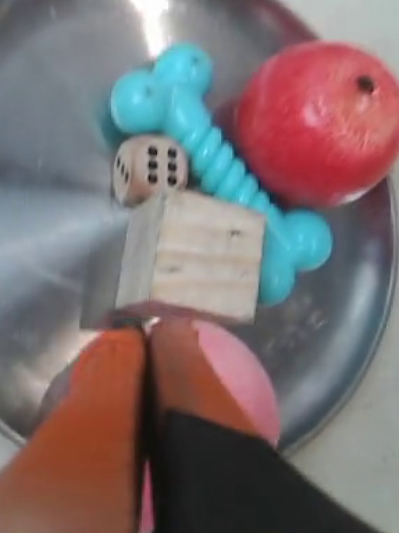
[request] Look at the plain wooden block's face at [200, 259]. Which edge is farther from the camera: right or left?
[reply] right
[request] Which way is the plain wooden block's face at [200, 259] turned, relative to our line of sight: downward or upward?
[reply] up
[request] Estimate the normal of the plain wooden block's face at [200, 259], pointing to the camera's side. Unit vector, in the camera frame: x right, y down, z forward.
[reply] [0.41, -0.15, -0.90]
